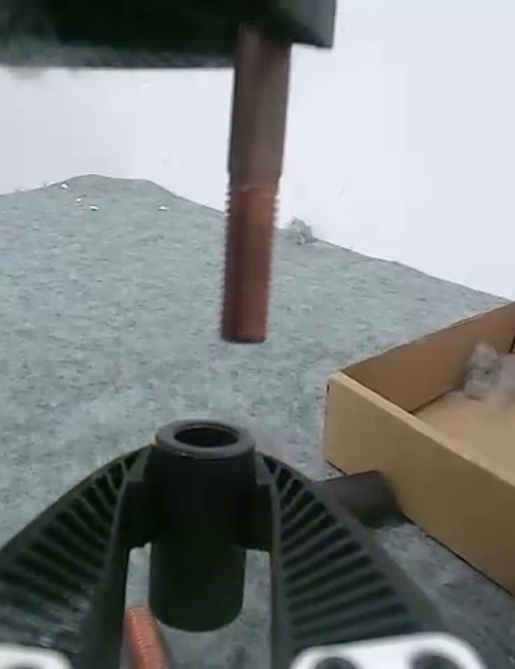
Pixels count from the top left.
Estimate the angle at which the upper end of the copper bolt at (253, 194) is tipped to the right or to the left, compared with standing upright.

to the right by 2 degrees

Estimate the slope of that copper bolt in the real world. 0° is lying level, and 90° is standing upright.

77 degrees

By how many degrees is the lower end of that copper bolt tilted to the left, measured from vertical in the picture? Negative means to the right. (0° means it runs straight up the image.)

5

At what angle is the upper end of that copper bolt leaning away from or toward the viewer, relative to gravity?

away from the viewer by 13 degrees

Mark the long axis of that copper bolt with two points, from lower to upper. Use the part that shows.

(241, 342) and (266, 28)

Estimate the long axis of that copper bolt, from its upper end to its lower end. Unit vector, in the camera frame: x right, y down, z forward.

(-0.08, 0.97, 0.22)

